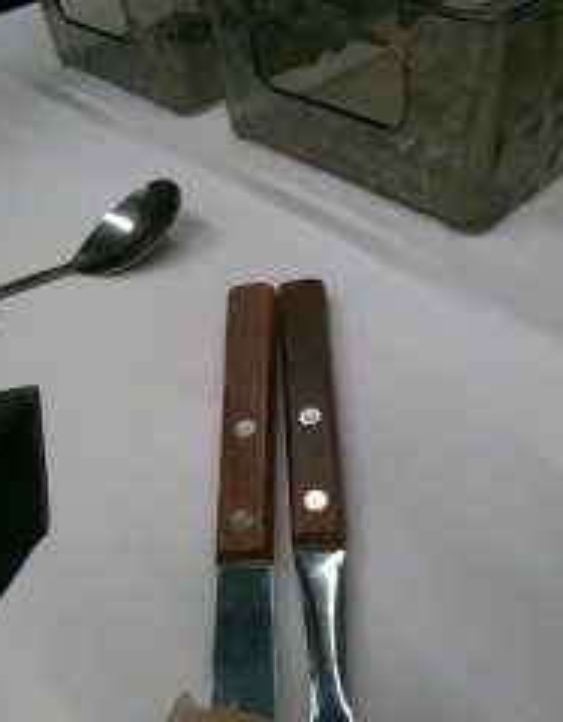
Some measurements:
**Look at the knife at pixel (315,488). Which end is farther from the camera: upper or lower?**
The upper end.

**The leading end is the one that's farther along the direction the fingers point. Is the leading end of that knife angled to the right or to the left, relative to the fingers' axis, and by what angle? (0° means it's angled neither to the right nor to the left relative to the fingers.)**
2° to the left.

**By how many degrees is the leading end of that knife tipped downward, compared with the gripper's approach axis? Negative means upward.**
-32

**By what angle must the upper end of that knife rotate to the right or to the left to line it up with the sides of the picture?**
Turn it 4° to the right.

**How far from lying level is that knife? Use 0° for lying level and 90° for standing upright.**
5°.

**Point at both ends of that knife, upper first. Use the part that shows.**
(301,280) and (330,721)

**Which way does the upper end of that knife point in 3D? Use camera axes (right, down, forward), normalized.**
x=-0.02, y=-0.76, z=0.65

